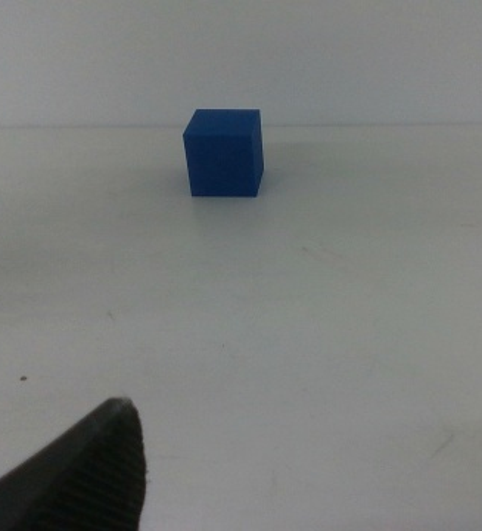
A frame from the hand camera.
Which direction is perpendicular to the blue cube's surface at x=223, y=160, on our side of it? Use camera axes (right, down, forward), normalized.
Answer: x=-0.11, y=0.64, z=-0.76
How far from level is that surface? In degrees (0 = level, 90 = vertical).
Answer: 84 degrees
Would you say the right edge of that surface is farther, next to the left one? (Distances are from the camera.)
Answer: no
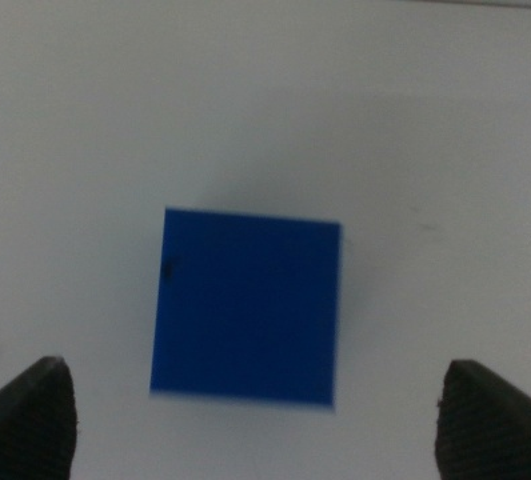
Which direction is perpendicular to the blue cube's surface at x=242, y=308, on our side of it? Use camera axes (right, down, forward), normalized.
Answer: x=0.06, y=-0.15, z=-0.99
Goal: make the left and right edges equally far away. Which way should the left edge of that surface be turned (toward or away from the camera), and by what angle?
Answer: turn it 1 degree away from the camera
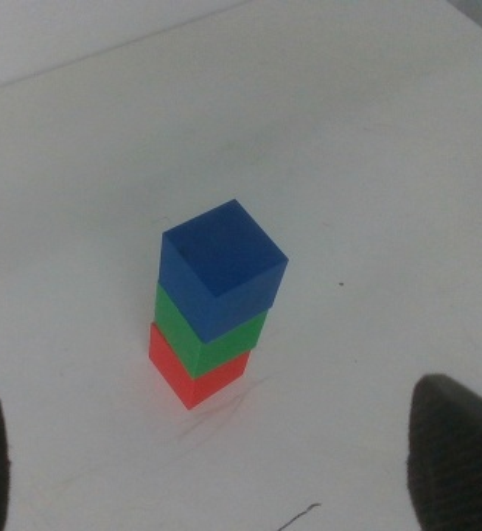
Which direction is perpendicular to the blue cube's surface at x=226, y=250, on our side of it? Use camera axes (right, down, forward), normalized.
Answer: x=0.12, y=-0.54, z=-0.84
